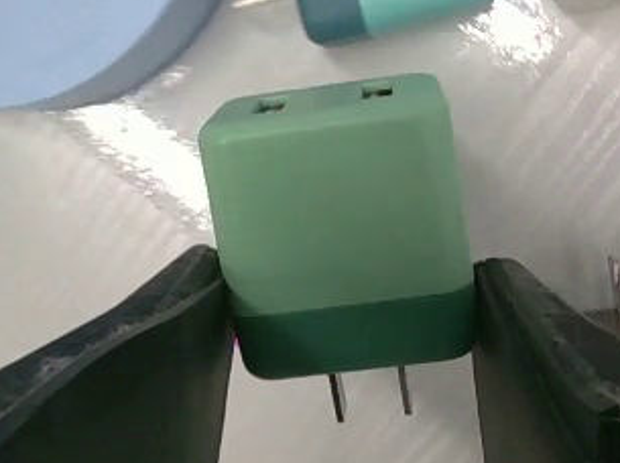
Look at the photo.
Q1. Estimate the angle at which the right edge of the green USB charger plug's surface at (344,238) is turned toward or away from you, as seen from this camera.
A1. toward by 4 degrees

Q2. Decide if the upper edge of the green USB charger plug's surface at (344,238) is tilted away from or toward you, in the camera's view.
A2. toward

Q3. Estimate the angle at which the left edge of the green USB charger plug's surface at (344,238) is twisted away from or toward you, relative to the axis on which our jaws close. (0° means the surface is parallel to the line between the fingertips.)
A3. away by 2 degrees

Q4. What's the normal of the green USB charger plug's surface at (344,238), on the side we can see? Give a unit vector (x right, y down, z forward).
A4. [-0.10, 0.35, -0.93]

